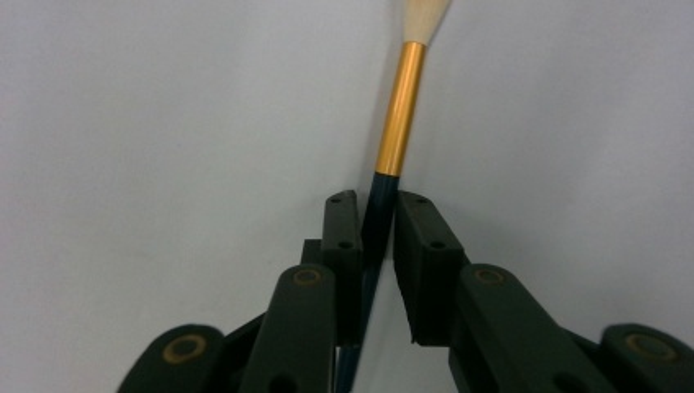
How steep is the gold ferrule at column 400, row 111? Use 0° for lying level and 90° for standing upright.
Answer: 1°
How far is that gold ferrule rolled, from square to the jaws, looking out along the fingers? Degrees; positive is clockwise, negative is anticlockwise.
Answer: 11
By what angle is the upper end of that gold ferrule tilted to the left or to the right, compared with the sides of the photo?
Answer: To the right by 12°
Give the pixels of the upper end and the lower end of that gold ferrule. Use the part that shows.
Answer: column 415, row 42 and column 387, row 174
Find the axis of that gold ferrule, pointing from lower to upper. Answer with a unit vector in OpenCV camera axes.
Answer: x=0.18, y=-0.96, z=-0.20
